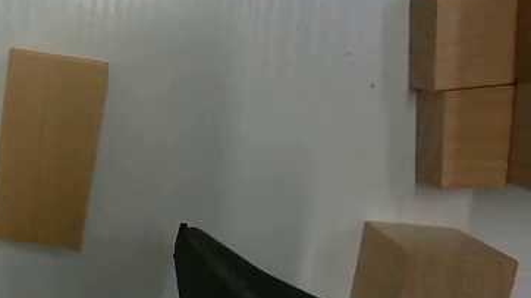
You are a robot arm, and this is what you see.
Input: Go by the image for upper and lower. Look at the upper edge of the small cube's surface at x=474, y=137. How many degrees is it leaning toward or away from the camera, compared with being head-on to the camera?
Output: 11 degrees toward
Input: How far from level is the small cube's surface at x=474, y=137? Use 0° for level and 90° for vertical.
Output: 4 degrees
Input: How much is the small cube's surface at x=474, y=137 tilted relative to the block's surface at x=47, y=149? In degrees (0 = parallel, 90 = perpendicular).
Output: 9 degrees
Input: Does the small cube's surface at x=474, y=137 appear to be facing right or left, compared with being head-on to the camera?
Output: right
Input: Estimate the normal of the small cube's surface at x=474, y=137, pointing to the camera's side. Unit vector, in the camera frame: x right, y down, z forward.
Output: x=0.18, y=0.18, z=-0.97
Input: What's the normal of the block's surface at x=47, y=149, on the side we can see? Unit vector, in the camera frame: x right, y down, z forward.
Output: x=0.33, y=0.18, z=-0.93
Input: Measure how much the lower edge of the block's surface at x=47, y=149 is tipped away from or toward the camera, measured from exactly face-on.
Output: 10 degrees away
